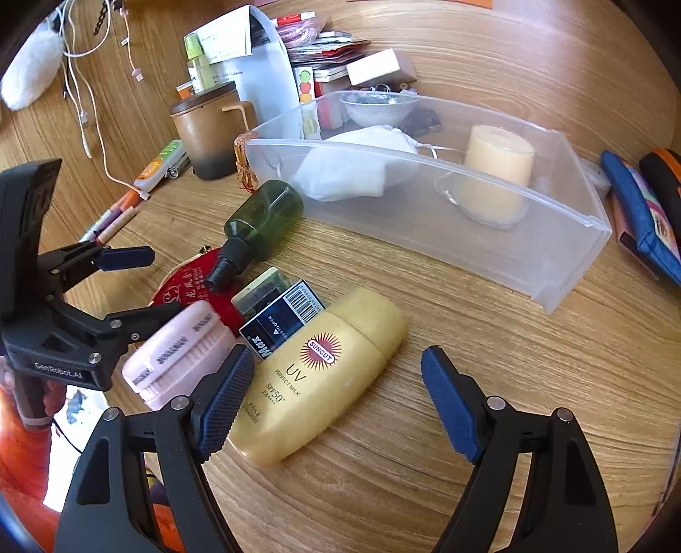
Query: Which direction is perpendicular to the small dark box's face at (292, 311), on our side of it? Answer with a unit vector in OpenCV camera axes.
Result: (0.28, -0.34, -0.90)
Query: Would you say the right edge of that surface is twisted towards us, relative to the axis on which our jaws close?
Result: nope
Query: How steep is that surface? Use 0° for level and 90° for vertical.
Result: 29°
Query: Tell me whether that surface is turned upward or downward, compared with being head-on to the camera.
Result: up
